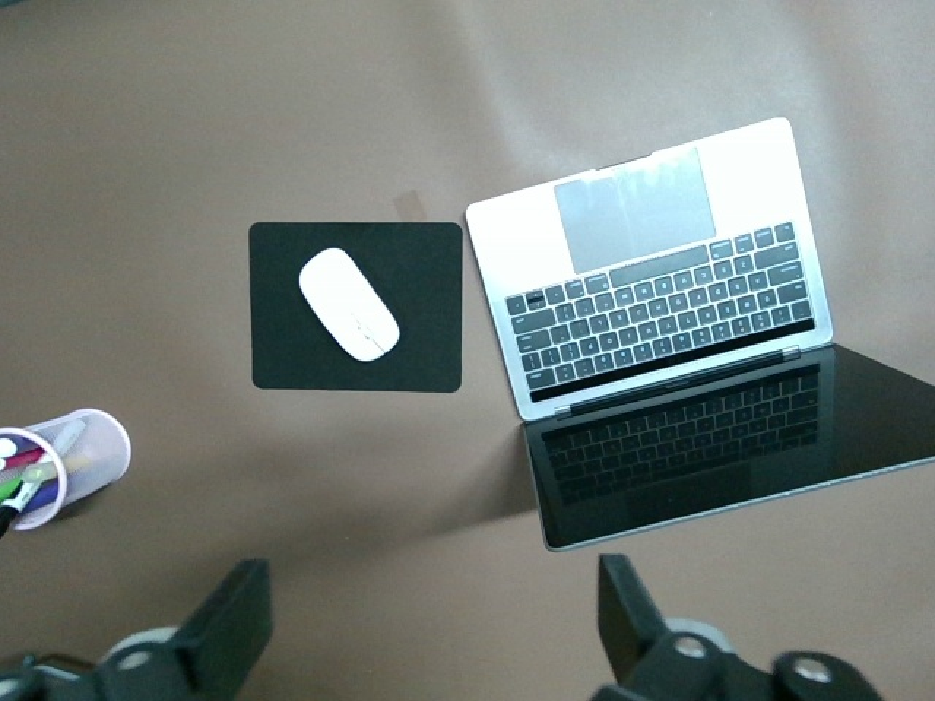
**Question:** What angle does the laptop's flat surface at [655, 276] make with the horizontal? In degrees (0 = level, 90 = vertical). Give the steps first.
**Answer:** Normal (right, down, forward): (-0.05, 0.11, -0.99)
Up: (-0.06, 0.10, -0.99)
Result: 1°

